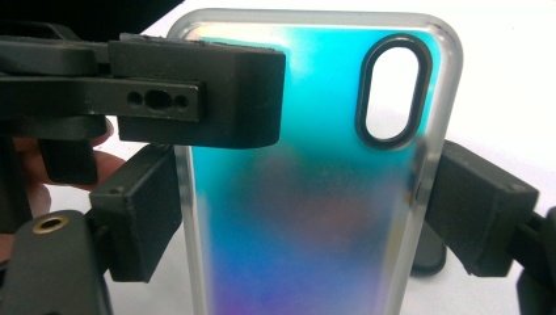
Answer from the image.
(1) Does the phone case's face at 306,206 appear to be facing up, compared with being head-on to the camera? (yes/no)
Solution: no
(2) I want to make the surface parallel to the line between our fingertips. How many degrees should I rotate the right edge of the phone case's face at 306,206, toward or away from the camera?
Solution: turn it 2 degrees away from the camera
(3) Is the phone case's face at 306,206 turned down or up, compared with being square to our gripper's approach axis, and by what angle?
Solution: 2 degrees down
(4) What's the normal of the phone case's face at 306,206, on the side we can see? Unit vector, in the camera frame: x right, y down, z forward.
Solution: (-0.02, 0.34, -0.94)
